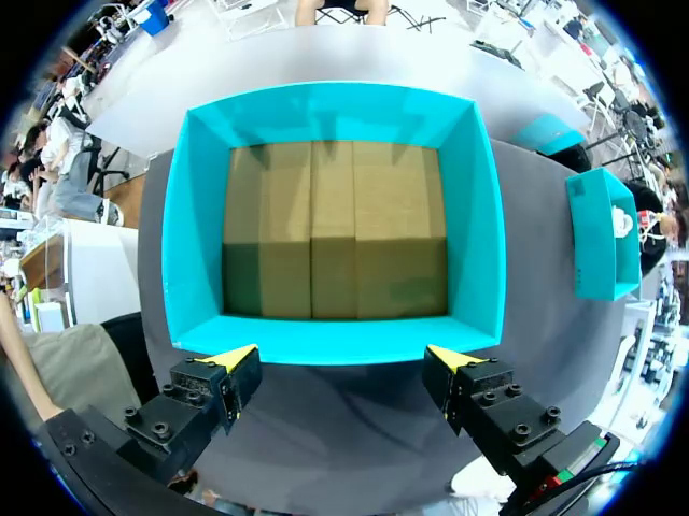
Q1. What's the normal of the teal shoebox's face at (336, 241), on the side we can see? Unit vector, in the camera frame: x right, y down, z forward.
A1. [0.02, -0.02, -1.00]

